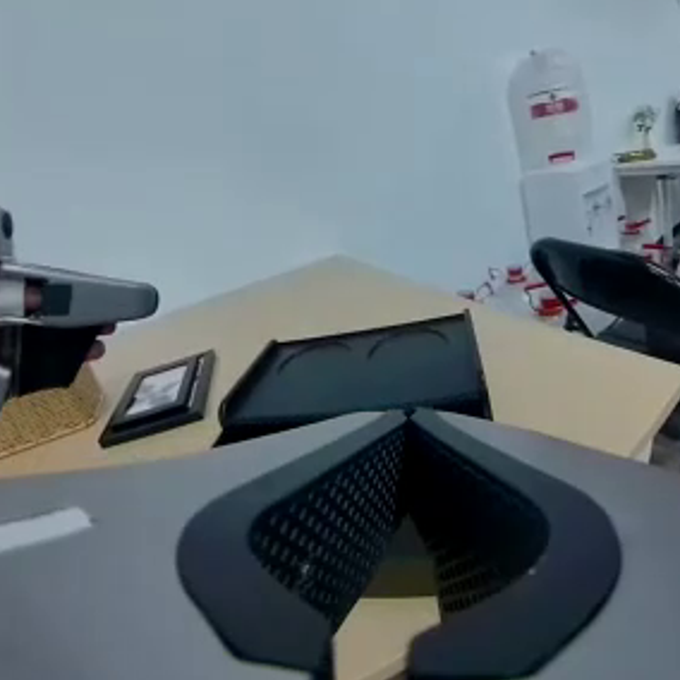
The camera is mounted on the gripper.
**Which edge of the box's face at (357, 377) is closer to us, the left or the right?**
Right.

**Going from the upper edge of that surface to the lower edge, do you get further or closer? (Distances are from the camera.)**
Closer.

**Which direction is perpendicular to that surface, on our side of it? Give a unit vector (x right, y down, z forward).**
x=-0.28, y=-0.86, z=-0.44

